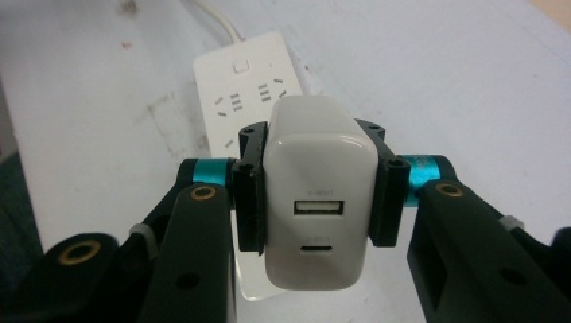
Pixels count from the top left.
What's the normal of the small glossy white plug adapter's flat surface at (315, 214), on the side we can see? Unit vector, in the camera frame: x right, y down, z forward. x=-0.02, y=0.37, z=-0.93
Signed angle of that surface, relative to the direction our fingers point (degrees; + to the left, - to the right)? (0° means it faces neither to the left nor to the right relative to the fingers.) 1
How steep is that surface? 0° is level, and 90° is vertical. 40°
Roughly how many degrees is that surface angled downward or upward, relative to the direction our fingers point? 3° downward
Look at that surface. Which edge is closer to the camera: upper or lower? the upper edge
